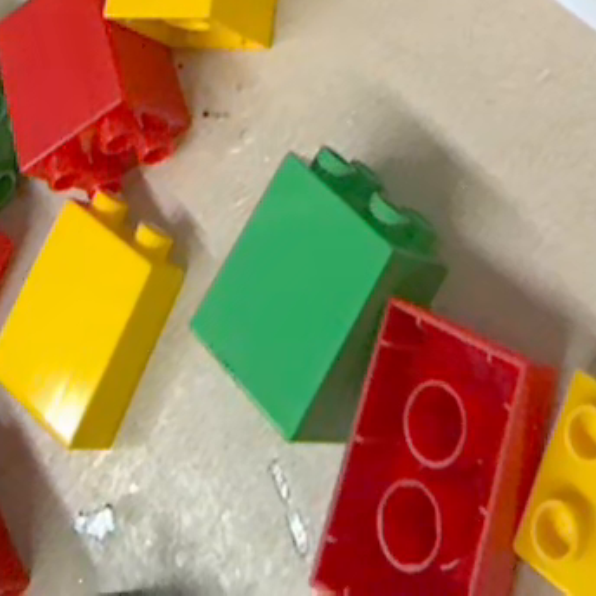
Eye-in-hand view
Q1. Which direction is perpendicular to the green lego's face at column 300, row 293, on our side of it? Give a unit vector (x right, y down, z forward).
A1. [-0.46, -0.09, -0.88]

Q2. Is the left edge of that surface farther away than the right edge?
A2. yes

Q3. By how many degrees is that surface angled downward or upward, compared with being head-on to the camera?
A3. up by 6°

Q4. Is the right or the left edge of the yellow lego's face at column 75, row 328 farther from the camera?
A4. left

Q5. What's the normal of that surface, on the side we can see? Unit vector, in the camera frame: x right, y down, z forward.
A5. [-0.43, -0.07, -0.90]

